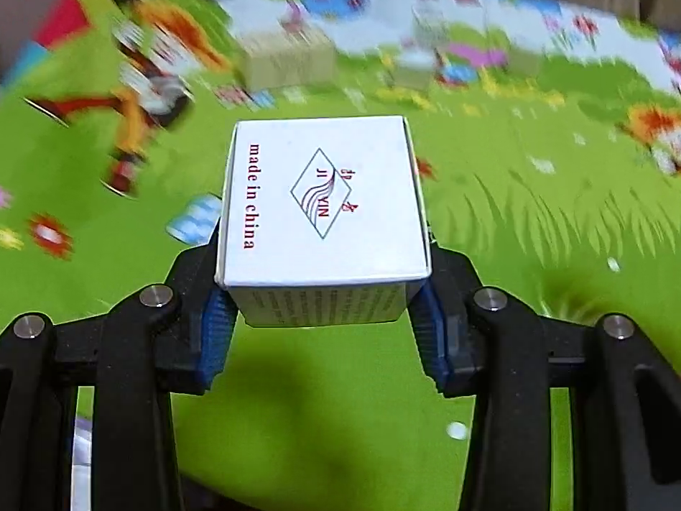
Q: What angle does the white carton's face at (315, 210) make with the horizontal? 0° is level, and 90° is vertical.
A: 21°
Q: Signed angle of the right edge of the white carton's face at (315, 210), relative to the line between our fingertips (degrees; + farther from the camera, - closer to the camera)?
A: -3
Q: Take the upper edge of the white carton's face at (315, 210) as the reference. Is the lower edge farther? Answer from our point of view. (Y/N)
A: N
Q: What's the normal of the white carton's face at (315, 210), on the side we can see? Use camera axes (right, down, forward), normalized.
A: x=0.01, y=-0.31, z=-0.95
